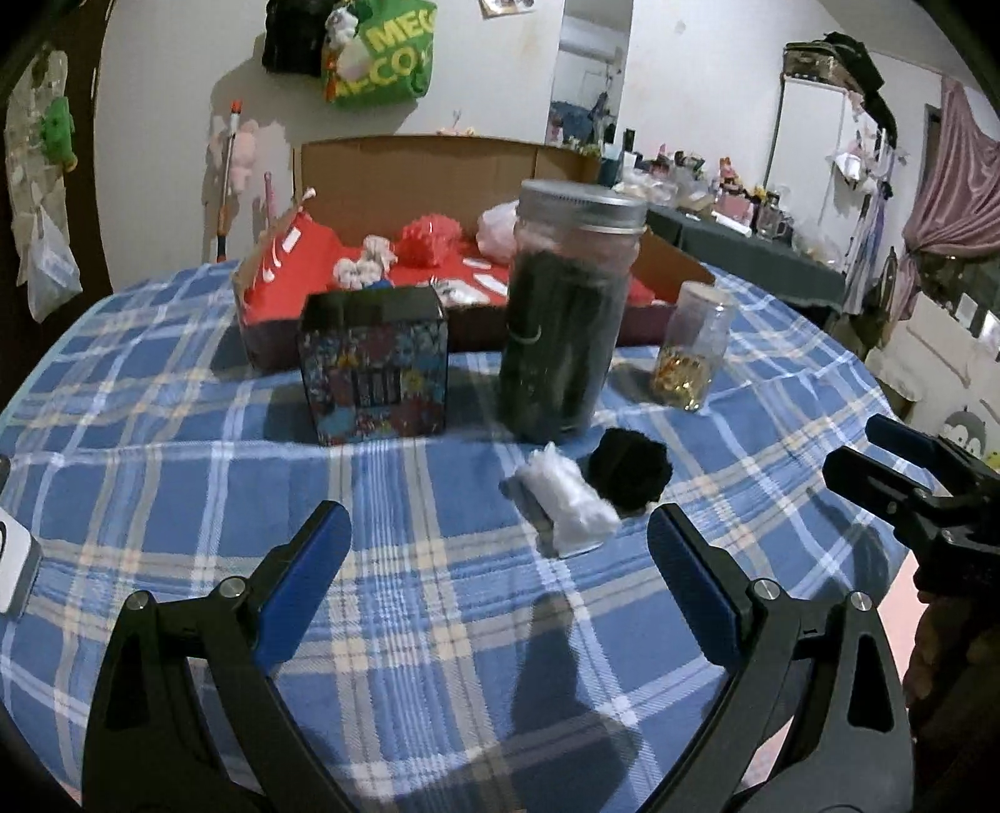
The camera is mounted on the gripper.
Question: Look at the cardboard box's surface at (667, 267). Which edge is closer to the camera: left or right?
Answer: right

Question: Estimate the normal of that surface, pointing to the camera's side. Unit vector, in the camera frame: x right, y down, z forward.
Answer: x=-0.95, y=0.05, z=-0.31

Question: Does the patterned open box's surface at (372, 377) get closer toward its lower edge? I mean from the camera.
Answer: no

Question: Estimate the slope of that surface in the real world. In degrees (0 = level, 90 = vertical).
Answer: 88 deg

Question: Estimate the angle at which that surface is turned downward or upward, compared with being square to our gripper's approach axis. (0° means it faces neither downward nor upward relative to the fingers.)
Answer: down by 24 deg

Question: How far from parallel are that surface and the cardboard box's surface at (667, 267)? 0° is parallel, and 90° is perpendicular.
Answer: 88 deg

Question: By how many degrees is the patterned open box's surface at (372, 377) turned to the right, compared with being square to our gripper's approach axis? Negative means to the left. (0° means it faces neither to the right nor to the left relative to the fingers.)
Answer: 19

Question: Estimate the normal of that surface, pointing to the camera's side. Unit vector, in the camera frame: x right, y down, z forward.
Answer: x=0.31, y=0.62, z=-0.72

